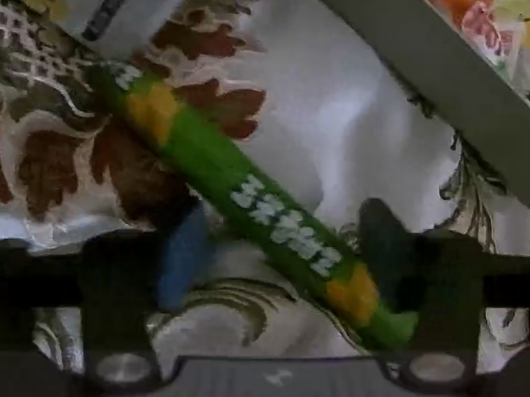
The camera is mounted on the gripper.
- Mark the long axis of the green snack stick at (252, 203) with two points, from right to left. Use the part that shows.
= (408, 341) and (103, 56)
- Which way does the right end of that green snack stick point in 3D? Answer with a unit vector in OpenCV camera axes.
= [0.73, 0.69, -0.02]
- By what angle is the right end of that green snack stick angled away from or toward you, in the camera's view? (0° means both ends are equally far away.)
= toward me by 2°
